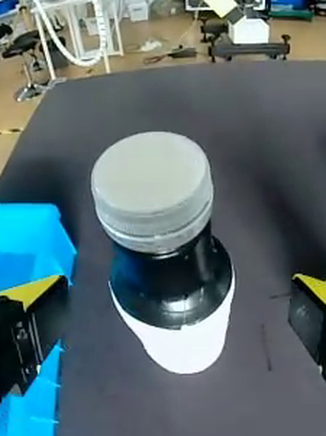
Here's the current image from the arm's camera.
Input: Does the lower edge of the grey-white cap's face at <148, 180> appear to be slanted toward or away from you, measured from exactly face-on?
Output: Toward.
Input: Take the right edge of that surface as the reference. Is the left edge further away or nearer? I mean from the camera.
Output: Further away.
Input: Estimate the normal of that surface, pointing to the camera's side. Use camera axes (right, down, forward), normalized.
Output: (-0.14, -0.55, -0.82)
